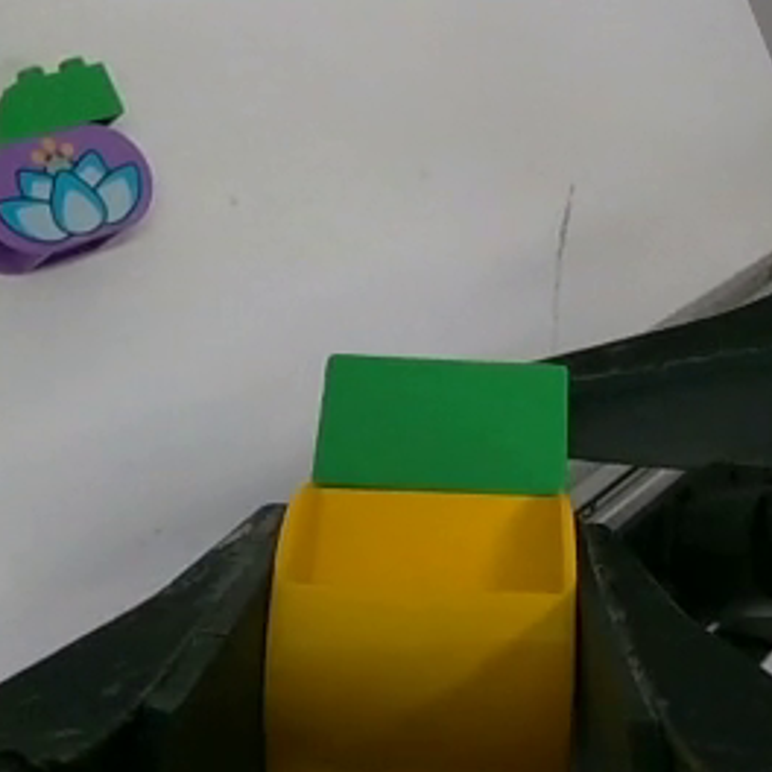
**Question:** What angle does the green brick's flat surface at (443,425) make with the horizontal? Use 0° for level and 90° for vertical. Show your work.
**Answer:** Normal (right, down, forward): (-0.04, -0.50, -0.86)
Up: (0.55, -0.17, -0.81)
Result: 40 degrees

